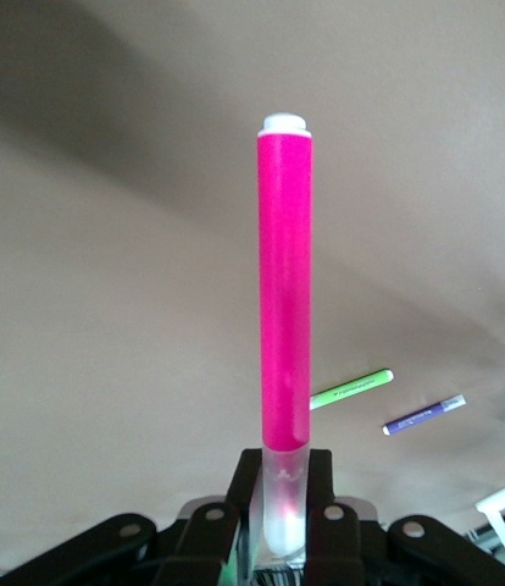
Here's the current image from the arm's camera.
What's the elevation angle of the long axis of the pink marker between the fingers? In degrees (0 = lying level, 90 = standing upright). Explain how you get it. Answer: Ends: lower (x=285, y=556); upper (x=286, y=114)
Axis, upper to lower (right, down, forward): [0.02, 0.96, 0.29]
Up: [0.19, 0.72, -0.67]
Result: 30°
